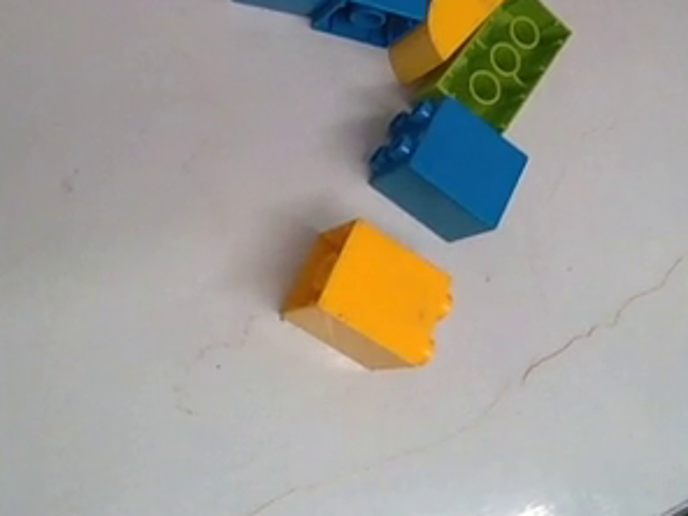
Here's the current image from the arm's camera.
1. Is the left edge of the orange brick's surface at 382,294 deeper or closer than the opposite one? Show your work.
Normal (right, down, forward): x=0.38, y=-0.10, z=-0.92
Result: Closer.
